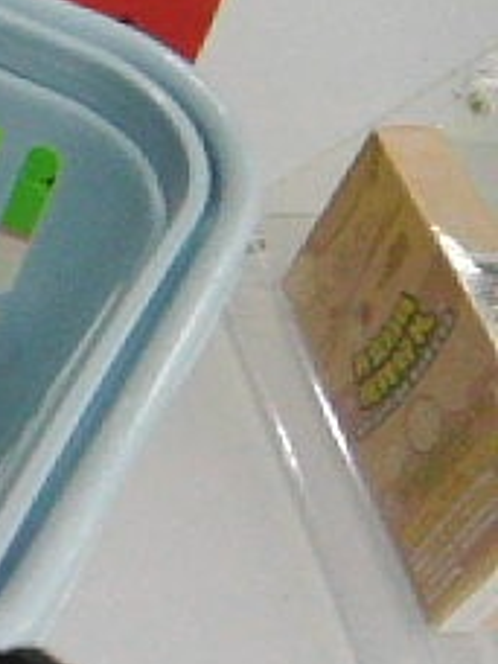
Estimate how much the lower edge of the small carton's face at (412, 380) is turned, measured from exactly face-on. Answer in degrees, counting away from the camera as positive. -3
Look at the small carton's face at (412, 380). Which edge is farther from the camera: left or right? Left.
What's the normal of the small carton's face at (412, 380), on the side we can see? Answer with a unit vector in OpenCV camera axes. (-0.88, -0.04, -0.47)
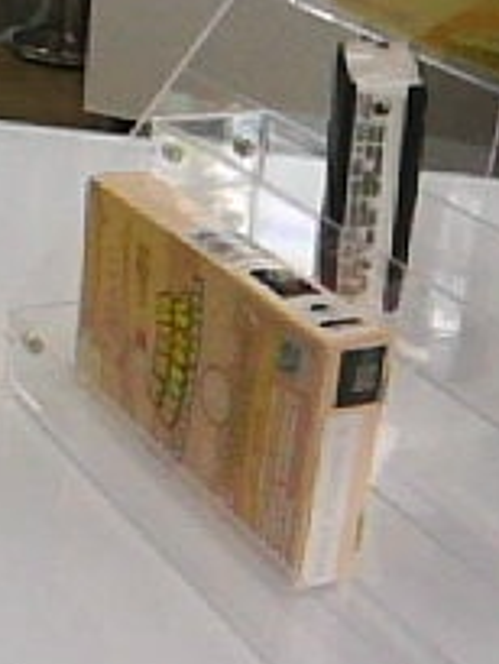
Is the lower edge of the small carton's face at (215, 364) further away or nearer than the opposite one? Further away.
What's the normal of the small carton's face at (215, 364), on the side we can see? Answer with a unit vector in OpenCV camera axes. (-0.84, 0.10, -0.53)
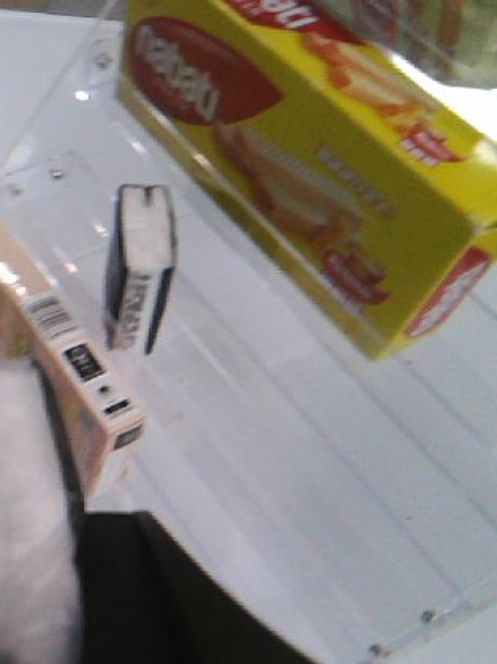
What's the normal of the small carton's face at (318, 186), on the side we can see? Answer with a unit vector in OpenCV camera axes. (-0.74, 0.41, -0.53)
